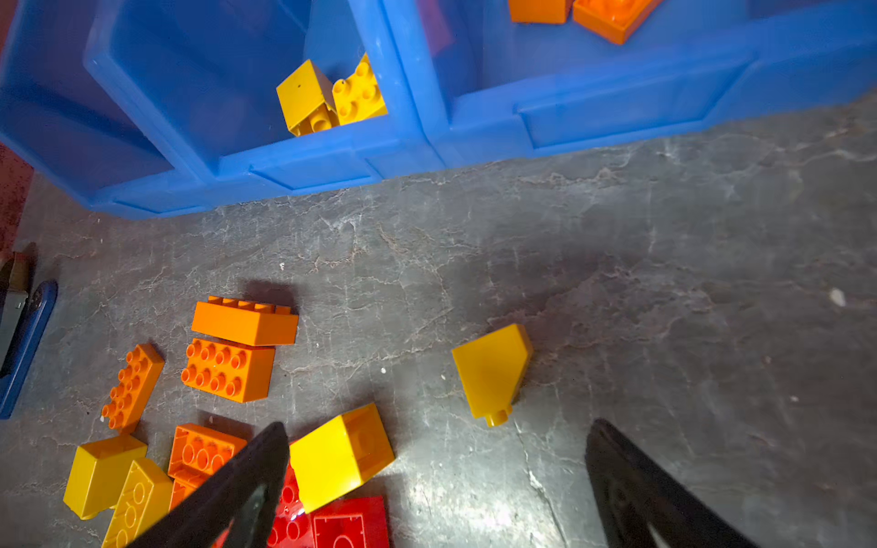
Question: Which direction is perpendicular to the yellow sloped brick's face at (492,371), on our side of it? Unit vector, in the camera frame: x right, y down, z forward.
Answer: (-0.37, -0.17, -0.91)

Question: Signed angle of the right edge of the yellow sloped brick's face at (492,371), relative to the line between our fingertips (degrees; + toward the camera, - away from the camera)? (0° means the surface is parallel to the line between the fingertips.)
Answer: 23

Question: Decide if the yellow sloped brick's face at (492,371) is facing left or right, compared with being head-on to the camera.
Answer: left

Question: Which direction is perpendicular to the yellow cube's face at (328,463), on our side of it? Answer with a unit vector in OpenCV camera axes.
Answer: (-0.36, -0.16, -0.92)

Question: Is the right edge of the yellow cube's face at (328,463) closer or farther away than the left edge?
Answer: closer

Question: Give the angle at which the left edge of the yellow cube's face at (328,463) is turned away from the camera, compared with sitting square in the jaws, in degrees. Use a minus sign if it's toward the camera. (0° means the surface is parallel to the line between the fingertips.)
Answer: 23

